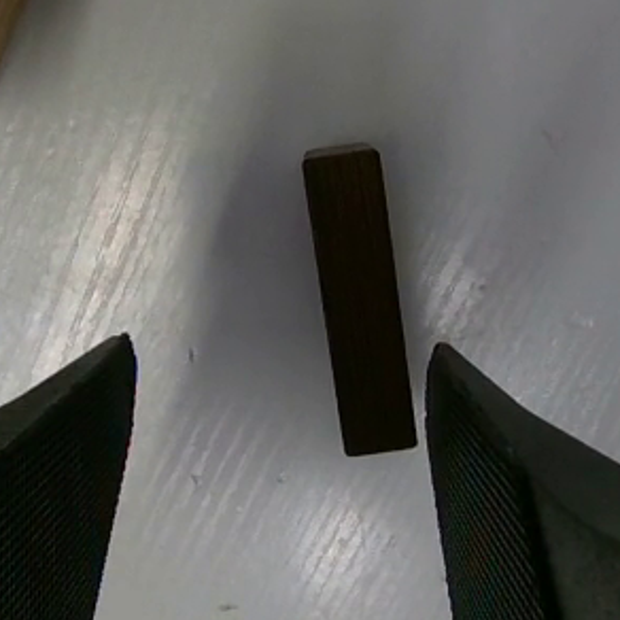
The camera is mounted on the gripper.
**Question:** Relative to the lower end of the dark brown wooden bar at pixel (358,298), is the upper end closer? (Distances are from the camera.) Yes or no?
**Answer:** Yes

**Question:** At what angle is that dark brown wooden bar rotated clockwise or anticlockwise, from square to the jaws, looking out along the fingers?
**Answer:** 12° anticlockwise

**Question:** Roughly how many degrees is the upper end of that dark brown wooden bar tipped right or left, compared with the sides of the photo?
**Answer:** 9° left

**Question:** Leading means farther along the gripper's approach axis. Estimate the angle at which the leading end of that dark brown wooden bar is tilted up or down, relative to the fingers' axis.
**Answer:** 49° up

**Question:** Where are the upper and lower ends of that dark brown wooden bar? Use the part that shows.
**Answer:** (335,146) and (382,453)

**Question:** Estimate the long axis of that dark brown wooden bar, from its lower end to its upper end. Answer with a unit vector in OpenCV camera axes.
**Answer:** [-0.16, -0.96, -0.23]

